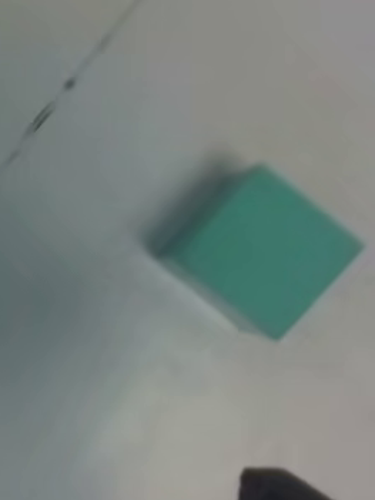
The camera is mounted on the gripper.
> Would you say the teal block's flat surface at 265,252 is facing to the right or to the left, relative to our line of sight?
right
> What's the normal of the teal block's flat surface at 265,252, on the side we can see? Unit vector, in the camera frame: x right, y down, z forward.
x=0.19, y=-0.02, z=-0.98
